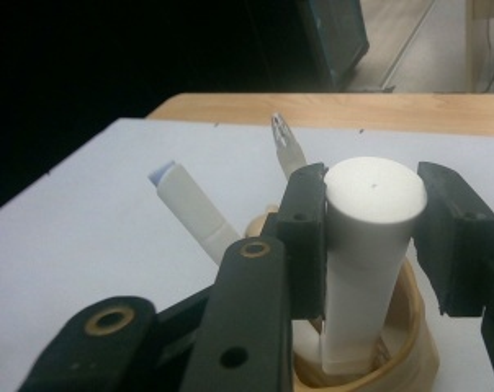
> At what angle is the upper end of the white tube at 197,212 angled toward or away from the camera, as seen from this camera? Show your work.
Ends: upper 160,168; lower 233,253
Axis, lower to upper (right, down, forward): [-0.59, -0.79, -0.17]
Result: Toward by 8°.
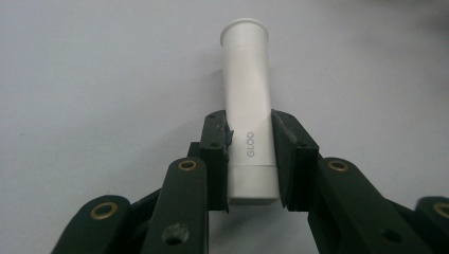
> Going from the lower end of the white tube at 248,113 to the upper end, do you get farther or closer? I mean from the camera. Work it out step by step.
Ends: upper 241,19; lower 254,203
Axis, lower to upper (right, down, forward): [-0.03, -0.94, 0.35]
Result: Farther.
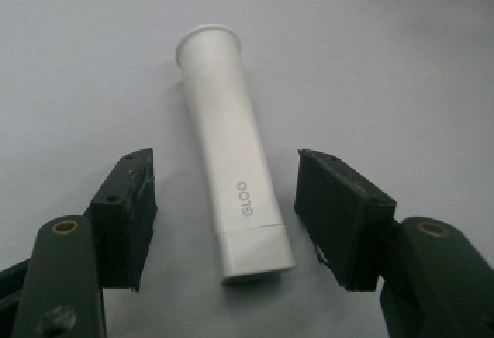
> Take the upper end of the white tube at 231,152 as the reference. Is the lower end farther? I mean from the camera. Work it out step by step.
Ends: lower 259,276; upper 201,26
Axis, upper to lower (right, down, forward): [0.22, 0.89, -0.41]
Result: Nope.
